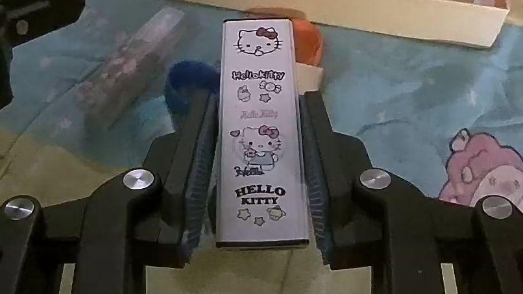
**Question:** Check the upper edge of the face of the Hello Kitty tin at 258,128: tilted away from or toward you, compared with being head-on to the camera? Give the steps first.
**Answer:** Normal (right, down, forward): (-0.05, -0.40, -0.91)
Result: Away

